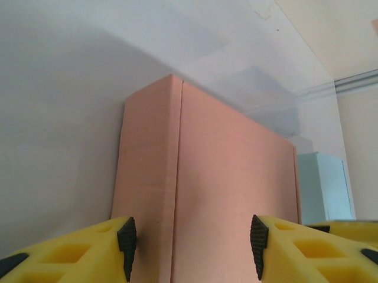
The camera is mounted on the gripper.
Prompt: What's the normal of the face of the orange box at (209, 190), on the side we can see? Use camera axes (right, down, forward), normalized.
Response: x=0.72, y=-0.17, z=-0.67

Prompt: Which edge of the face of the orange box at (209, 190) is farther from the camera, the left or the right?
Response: right

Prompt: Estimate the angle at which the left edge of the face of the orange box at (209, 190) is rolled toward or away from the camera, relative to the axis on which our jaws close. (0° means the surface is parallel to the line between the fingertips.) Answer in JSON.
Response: {"direction": "toward", "degrees": 47}

